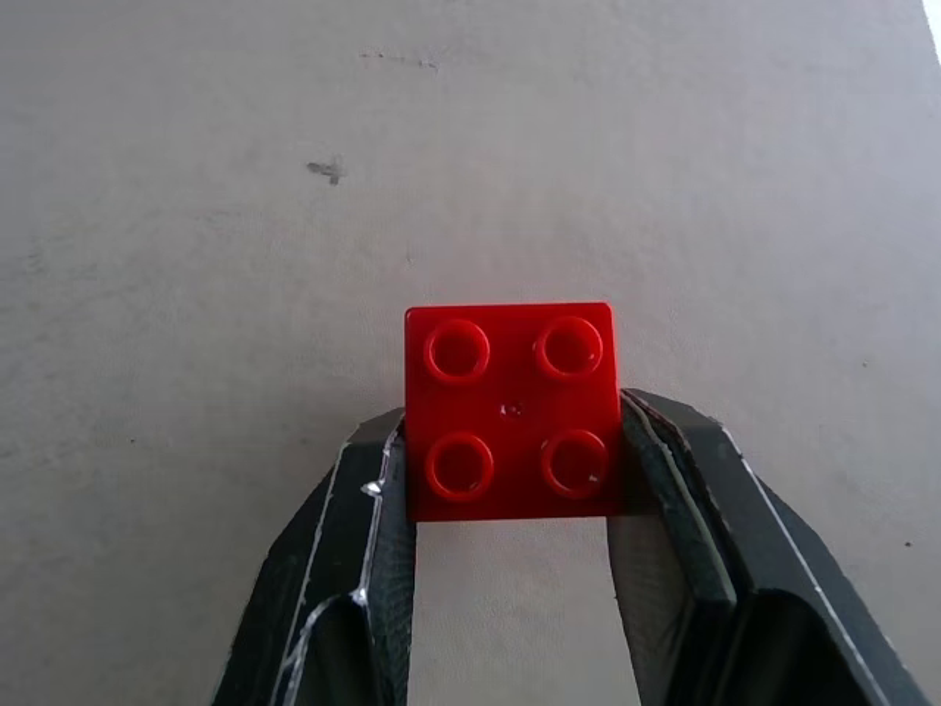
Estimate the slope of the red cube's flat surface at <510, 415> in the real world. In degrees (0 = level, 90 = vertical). 10°
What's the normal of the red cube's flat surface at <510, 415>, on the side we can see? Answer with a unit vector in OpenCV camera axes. x=-0.01, y=-0.11, z=-0.99
